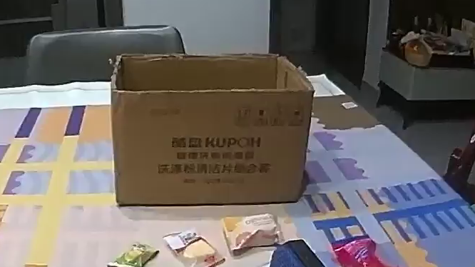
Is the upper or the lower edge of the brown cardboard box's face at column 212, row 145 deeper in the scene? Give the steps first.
Normal (right, down, forward): [0.16, 0.45, -0.88]
Result: the lower edge
